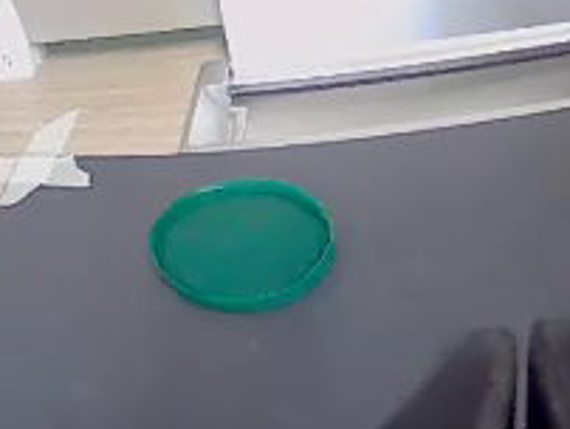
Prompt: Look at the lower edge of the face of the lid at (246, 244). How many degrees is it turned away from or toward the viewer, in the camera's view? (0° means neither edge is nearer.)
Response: 50° toward.

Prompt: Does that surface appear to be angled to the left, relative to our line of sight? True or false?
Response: True.

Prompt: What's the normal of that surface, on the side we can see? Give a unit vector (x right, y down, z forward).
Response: [-0.22, -0.77, -0.60]

